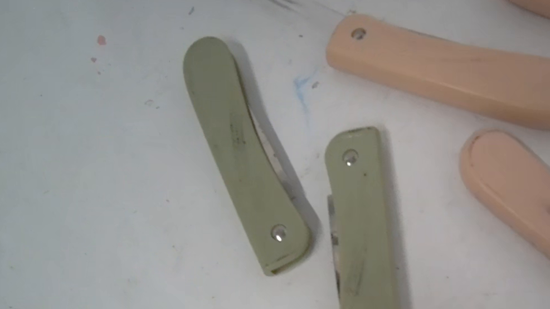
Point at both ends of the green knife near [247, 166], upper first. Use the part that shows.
[195, 40] and [289, 268]
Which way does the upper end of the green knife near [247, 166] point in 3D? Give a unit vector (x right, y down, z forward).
(-0.33, -0.75, 0.57)
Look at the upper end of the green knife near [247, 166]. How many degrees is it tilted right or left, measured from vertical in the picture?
22° left
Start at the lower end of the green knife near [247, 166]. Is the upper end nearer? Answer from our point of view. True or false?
False
